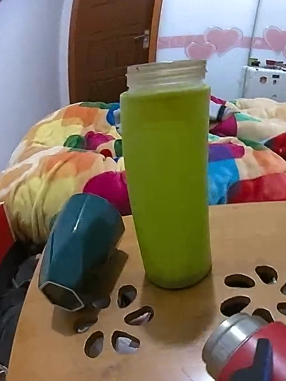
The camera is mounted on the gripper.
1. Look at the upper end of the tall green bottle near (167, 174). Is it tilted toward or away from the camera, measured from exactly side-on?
Toward
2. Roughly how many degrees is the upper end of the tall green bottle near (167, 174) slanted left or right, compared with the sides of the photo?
1° left
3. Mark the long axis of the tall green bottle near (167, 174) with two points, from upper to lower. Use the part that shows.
(172, 61) and (177, 289)
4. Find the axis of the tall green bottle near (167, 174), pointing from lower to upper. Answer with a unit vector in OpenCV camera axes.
x=-0.12, y=-0.90, z=-0.43
